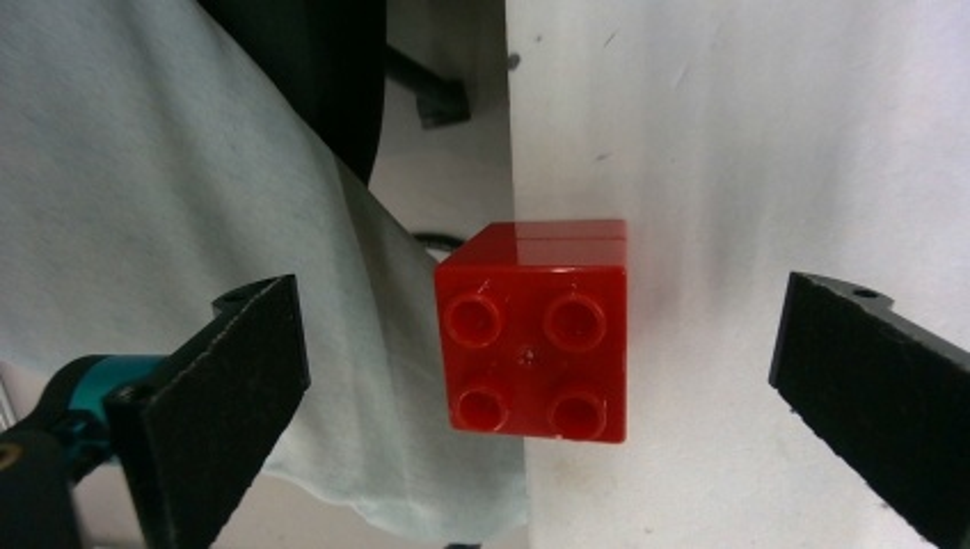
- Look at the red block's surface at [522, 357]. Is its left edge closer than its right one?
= no
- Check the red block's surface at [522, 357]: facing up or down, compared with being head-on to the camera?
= down
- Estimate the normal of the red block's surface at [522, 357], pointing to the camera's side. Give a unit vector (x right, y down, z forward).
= [-0.23, 0.24, -0.94]
